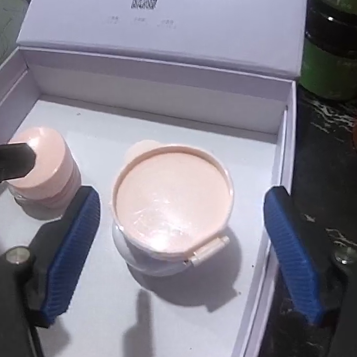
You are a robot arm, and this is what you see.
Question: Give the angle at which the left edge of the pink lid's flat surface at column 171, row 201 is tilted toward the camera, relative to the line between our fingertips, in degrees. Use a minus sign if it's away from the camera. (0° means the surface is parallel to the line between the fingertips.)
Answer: -1

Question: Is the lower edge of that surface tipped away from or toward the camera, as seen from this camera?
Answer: toward the camera

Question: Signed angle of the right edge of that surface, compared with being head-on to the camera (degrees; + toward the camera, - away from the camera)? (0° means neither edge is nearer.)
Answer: 3

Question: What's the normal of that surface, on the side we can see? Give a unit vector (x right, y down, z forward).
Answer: [-0.02, -0.55, -0.84]

